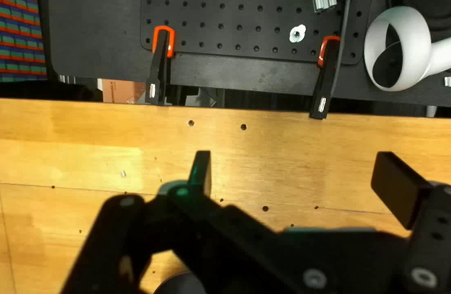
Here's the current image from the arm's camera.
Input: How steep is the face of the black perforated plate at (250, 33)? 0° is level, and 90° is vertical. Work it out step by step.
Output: Normal (right, down, forward): (-0.17, 0.14, -0.98)
Up: (-0.17, 0.17, -0.97)
Result: 2°
